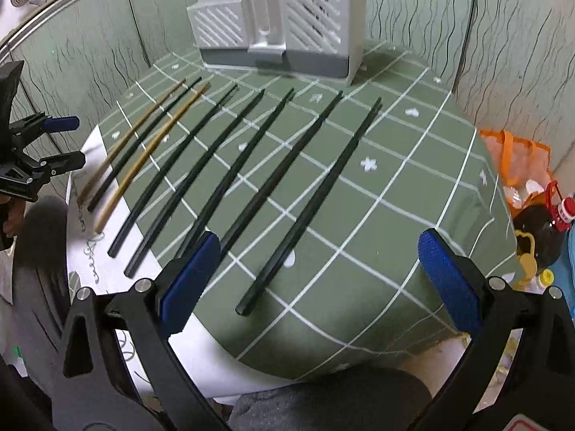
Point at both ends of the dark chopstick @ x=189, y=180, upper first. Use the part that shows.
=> x=264, y=90 and x=127, y=276
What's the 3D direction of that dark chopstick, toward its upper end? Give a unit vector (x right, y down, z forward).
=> x=0.42, y=-0.82, z=0.39
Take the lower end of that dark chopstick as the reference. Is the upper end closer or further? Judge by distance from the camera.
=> Further
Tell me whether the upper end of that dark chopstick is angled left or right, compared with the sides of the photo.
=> Right
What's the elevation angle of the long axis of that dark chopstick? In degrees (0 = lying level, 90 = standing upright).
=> 1°
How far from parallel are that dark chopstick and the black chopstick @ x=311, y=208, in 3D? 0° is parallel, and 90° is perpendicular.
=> 8°
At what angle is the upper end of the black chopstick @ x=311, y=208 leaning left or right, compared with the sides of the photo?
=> Right by 33°
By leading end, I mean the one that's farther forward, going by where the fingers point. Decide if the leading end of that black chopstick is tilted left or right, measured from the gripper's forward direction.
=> Right
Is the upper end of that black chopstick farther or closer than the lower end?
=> Farther
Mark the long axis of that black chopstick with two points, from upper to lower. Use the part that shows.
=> x=381, y=98 and x=239, y=314
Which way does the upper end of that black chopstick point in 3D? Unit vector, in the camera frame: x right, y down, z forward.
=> x=0.54, y=-0.76, z=0.35
